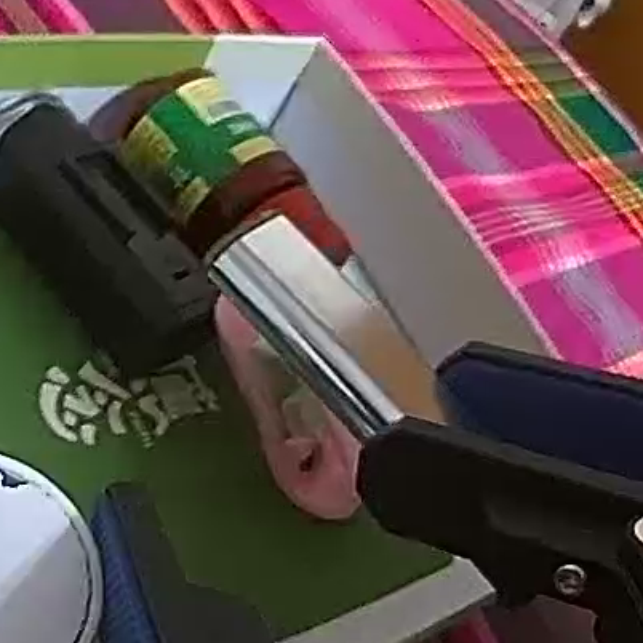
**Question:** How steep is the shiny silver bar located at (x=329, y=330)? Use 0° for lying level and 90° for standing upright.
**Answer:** 5 deg

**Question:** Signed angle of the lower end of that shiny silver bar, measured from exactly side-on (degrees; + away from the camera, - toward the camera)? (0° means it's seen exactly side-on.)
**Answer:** -3

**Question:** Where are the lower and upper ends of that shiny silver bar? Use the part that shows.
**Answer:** (x=417, y=437) and (x=239, y=226)

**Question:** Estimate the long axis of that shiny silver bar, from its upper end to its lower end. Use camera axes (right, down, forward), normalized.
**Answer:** [0.66, 0.75, -0.07]

